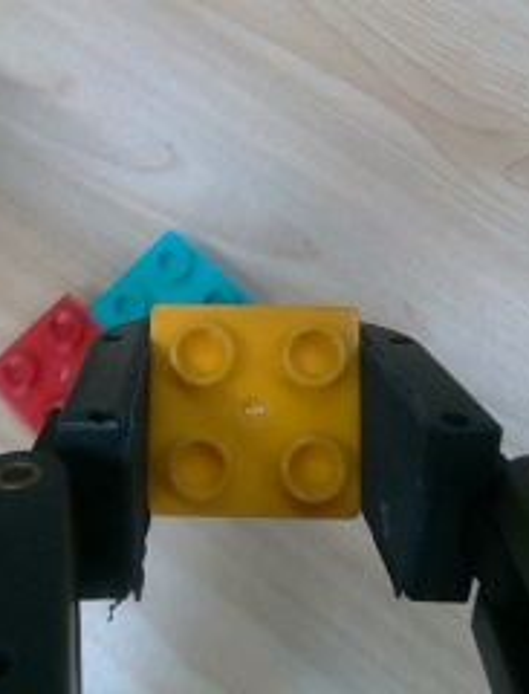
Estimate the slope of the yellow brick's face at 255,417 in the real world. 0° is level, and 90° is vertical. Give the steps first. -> Normal (right, down, forward): (0.08, -0.06, -0.99)
Up: (0.08, -0.16, -0.98)
Result: 6 degrees
